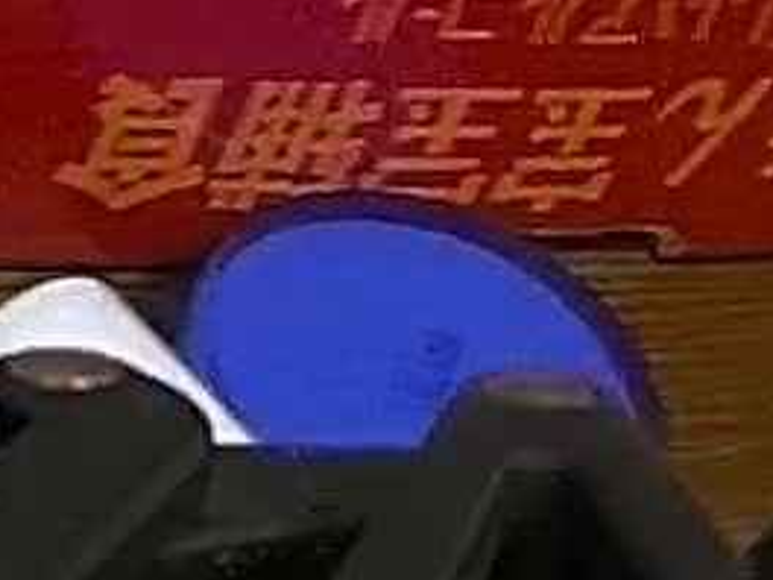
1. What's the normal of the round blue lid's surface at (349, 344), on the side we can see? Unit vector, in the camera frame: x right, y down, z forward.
[0.28, -0.73, -0.63]
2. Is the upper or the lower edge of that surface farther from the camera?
upper
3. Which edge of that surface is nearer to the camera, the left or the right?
left
